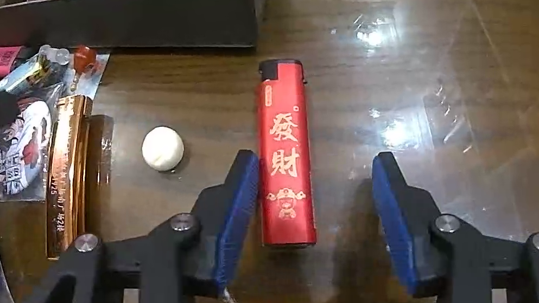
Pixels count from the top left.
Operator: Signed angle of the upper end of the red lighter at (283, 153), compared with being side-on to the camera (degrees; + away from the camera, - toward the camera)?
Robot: 23
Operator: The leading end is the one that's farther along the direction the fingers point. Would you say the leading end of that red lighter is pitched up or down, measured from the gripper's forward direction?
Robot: up
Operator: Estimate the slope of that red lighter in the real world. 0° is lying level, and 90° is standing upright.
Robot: 1°
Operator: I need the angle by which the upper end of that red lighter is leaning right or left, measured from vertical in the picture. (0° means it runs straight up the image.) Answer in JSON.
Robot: {"direction": "left", "degrees": 3}
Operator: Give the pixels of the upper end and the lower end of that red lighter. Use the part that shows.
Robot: (279, 59) and (289, 247)
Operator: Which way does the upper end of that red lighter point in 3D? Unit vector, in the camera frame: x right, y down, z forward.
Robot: x=-0.03, y=-0.93, z=0.37
